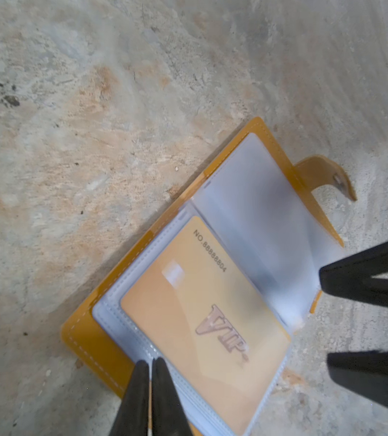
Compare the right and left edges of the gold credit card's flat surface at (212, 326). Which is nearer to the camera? The left edge.
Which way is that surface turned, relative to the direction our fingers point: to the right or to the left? To the right.
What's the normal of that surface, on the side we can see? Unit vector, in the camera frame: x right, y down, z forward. x=0.54, y=-0.17, z=-0.82
